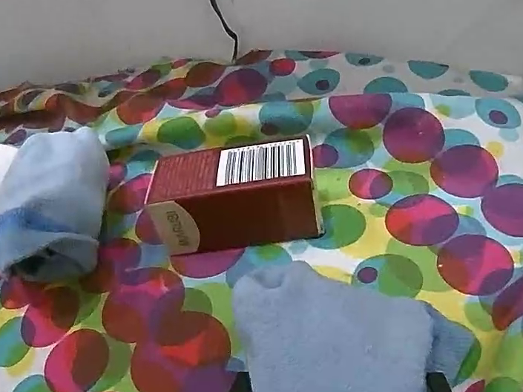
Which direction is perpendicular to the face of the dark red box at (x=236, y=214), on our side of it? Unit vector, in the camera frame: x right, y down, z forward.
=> (-0.02, 0.62, -0.78)
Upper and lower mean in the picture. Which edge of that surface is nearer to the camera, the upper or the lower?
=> Upper
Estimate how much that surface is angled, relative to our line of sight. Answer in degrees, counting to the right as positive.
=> -4
